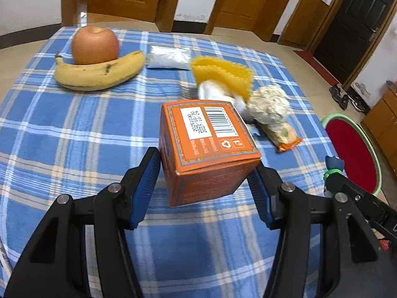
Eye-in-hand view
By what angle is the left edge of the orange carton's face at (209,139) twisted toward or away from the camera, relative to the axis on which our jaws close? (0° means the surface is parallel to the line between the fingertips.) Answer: toward by 7°
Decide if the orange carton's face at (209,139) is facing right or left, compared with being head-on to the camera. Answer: right
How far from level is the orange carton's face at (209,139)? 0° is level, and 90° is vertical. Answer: 8°
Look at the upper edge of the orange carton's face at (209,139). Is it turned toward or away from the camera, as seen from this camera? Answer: away
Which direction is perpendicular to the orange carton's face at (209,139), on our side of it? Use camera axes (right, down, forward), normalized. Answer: [0.12, -0.52, -0.85]
